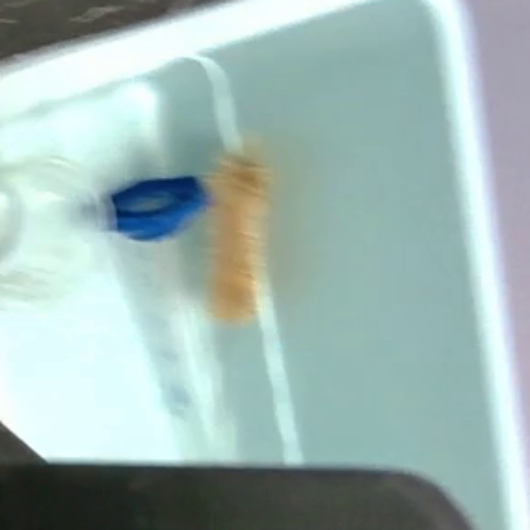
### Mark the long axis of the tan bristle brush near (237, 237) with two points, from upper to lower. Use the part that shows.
(240, 151) and (234, 323)

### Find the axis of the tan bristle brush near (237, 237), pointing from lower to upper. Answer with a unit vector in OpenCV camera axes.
(0.05, -0.93, -0.36)

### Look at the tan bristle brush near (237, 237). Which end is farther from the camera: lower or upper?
lower

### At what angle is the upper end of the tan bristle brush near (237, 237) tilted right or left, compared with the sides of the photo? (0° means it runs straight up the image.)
right by 2 deg

